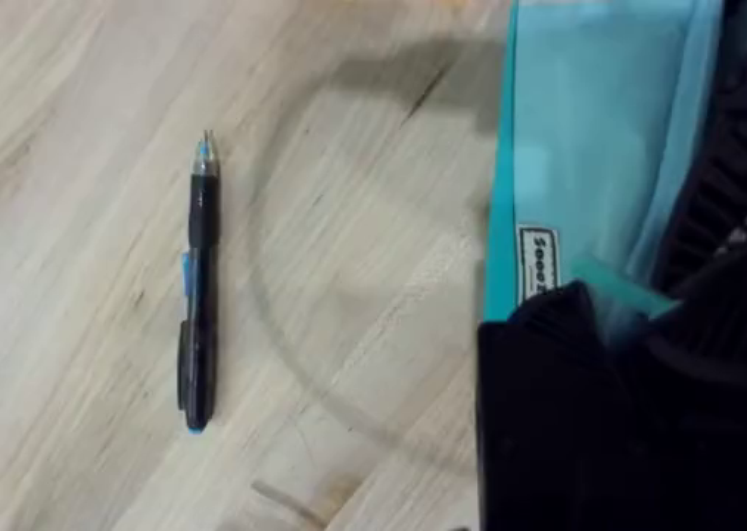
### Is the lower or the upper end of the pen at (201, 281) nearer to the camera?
The upper end

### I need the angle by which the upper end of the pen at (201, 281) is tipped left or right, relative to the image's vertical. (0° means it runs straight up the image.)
Right by 2 deg

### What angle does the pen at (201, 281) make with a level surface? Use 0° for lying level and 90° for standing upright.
0 deg

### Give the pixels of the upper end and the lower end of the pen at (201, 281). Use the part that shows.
(207, 131) and (194, 433)

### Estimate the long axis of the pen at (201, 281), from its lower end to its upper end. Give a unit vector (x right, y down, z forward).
[0.10, -0.98, -0.18]

